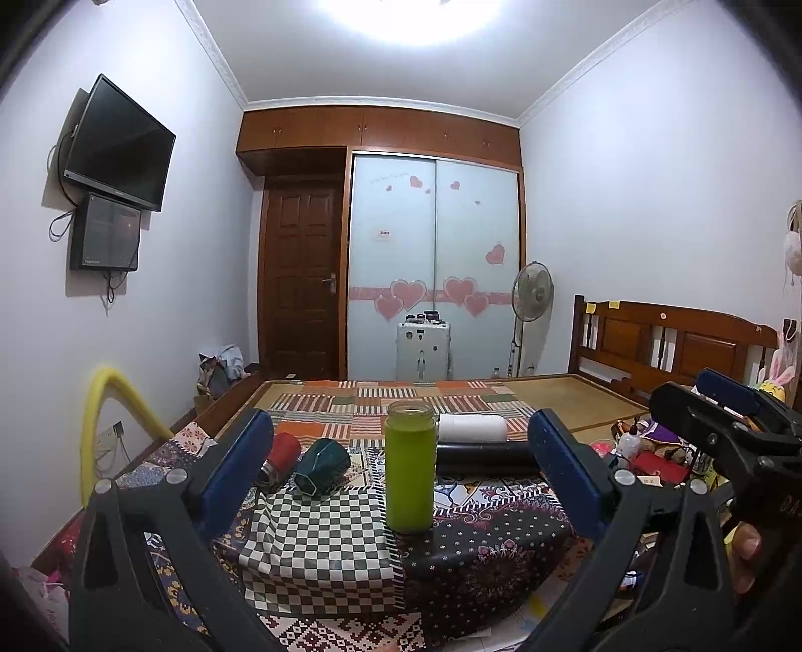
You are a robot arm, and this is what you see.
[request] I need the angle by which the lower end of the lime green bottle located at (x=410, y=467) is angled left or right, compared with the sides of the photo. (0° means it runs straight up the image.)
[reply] Left by 1°.
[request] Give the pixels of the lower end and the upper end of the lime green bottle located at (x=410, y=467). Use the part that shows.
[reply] (x=409, y=532) and (x=410, y=400)
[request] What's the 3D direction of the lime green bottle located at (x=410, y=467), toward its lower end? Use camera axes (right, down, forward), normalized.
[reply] [0.00, 1.00, 0.04]
